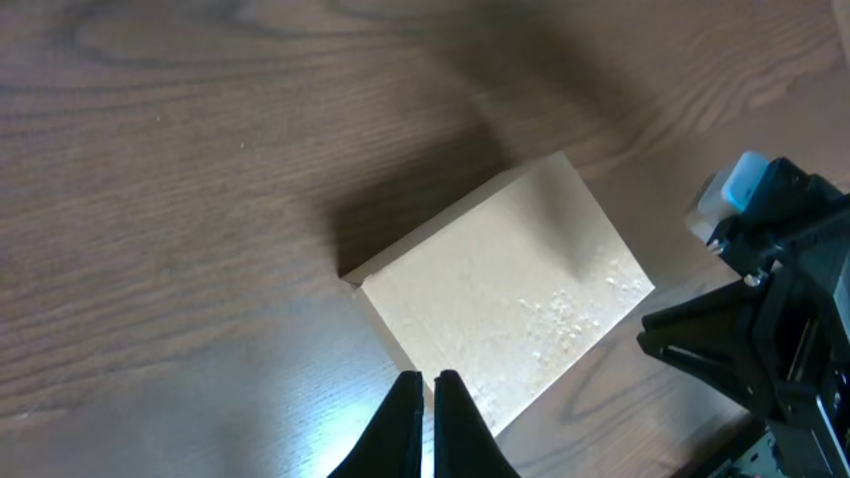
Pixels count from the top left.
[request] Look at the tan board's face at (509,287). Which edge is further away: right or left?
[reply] the right edge
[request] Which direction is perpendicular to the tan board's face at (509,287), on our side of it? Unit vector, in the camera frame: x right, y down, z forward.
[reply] (0.36, -0.08, -0.93)
